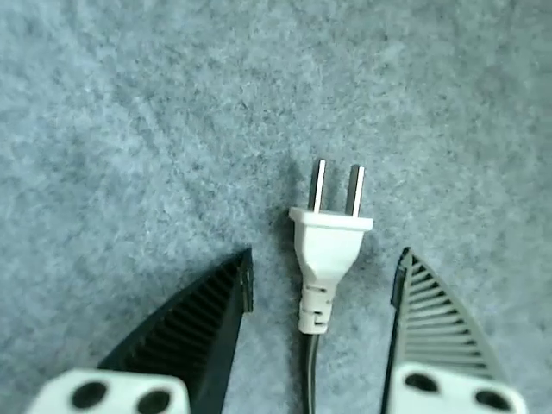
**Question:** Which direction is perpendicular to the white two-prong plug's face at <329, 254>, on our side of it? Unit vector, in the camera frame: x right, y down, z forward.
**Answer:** x=0.16, y=0.23, z=-0.96

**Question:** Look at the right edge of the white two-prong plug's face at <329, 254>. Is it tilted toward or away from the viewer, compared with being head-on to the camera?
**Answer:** Away

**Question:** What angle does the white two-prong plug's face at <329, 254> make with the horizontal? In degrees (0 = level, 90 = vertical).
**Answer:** 13°

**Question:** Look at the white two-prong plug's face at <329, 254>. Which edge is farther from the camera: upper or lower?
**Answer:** Lower

